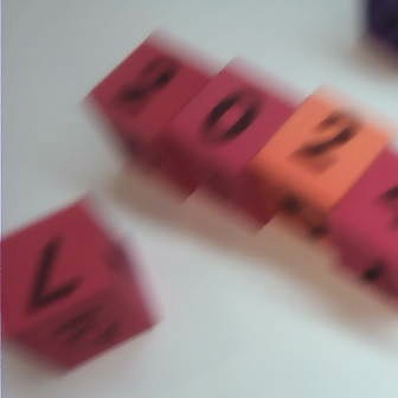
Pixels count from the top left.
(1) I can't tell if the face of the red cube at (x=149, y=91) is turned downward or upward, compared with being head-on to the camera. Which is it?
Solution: Up
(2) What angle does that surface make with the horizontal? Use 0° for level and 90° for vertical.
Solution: 1 deg
